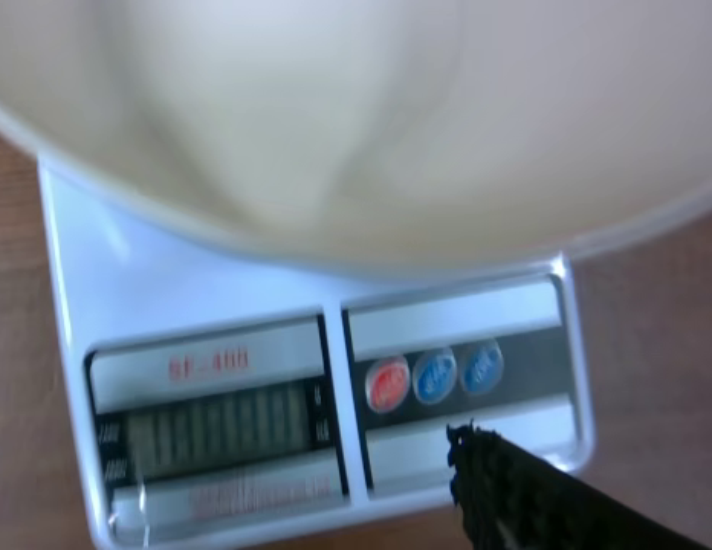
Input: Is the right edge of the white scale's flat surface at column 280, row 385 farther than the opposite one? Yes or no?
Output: Yes.
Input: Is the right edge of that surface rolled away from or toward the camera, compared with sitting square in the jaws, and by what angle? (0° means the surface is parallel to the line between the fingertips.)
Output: Away from the camera by 4 degrees.
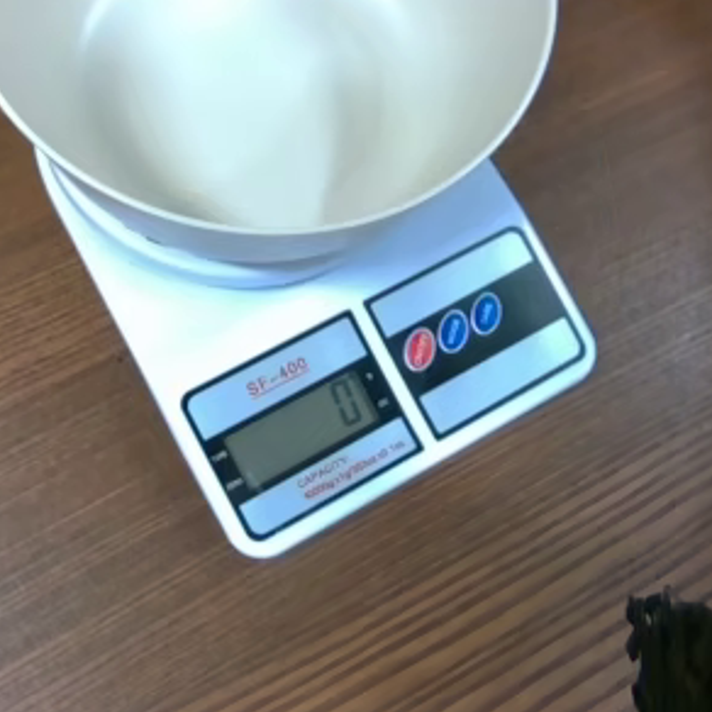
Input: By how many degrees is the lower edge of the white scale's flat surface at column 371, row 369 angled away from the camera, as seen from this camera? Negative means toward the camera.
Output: -8
